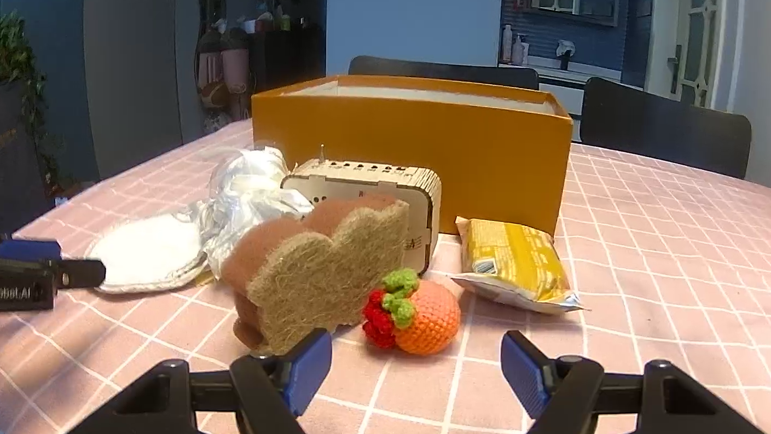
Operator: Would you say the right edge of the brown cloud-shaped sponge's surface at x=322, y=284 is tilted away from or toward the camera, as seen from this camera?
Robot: Away from the camera
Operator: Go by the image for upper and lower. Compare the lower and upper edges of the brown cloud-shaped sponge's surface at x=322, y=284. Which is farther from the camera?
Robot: The lower edge
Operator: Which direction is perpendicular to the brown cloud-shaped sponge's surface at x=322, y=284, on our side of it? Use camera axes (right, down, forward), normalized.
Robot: x=0.74, y=0.33, z=-0.59
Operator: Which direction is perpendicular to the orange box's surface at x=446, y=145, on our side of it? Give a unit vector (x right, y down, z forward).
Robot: x=-0.28, y=0.41, z=-0.87
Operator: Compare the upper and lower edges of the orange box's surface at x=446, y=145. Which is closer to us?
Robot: The upper edge
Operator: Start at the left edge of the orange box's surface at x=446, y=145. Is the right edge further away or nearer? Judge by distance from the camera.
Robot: Nearer
